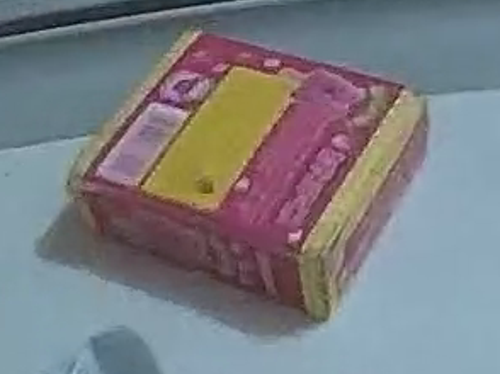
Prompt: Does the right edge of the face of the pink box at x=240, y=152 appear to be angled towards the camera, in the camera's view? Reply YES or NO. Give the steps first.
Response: Normal (right, down, forward): [-0.14, -0.65, -0.74]
Result: YES

